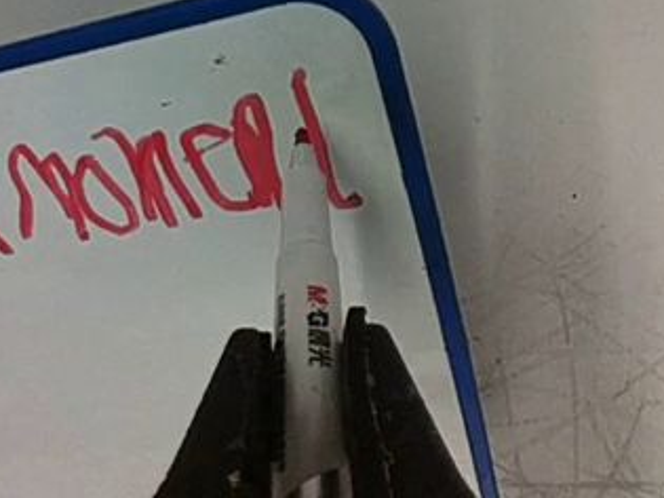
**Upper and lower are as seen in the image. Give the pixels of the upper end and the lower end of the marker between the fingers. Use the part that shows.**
x=308, y=131 and x=308, y=497

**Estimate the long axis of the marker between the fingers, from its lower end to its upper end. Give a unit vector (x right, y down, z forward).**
[-0.03, -0.59, 0.81]

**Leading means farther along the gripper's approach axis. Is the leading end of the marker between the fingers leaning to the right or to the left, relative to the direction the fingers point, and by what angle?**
0°.

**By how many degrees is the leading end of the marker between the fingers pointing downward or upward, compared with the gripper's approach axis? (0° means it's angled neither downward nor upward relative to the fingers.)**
10° downward.

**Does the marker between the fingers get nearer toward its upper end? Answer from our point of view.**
No.

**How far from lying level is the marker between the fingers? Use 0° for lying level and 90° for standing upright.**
30°.

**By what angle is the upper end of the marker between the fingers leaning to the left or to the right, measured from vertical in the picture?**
0°.

